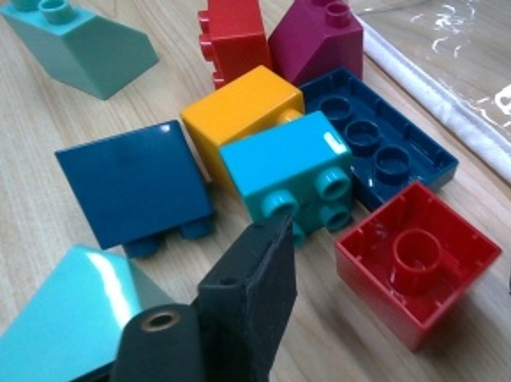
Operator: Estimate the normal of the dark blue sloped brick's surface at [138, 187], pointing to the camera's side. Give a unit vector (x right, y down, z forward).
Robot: (-0.01, 0.02, -1.00)
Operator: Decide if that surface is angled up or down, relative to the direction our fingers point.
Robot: Up.
